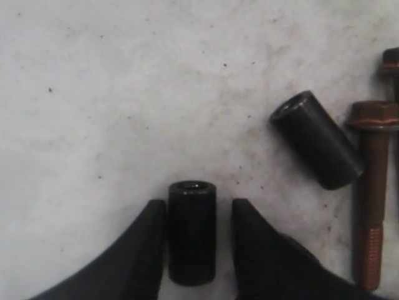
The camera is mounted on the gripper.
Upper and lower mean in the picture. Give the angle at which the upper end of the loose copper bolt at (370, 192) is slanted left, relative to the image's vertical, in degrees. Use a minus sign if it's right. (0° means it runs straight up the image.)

-5

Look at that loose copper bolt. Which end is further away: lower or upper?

the lower end

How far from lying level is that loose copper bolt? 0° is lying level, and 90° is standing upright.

6°

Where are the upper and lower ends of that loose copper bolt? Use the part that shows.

(377, 100) and (362, 289)

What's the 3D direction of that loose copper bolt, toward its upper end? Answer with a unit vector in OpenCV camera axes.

[-0.04, -0.97, -0.26]

